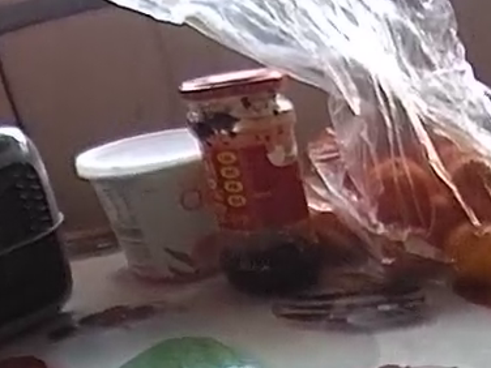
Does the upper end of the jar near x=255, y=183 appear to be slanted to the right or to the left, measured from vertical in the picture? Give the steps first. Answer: Ends: upper x=228, y=72; lower x=278, y=295
Result: left
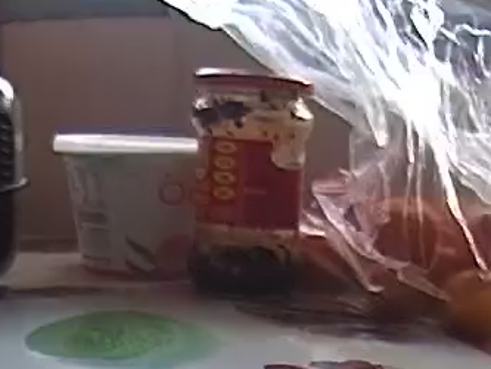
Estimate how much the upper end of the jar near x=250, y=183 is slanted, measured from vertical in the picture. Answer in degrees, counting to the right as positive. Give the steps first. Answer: Ends: upper x=254, y=71; lower x=244, y=297
Result: 2
